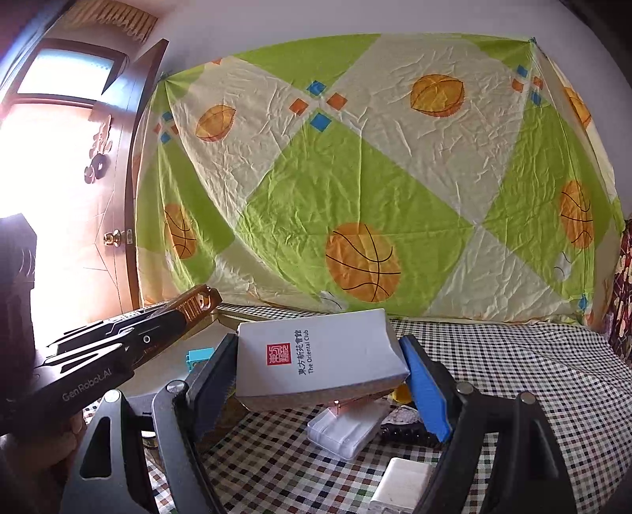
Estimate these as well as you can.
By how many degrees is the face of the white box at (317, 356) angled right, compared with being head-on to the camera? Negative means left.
-3
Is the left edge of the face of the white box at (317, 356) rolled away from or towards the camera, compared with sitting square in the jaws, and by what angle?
Away by 3 degrees
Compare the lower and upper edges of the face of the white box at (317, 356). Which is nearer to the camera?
Lower
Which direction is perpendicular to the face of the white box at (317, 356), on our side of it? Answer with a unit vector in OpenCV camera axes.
x=-0.05, y=-0.77, z=-0.64
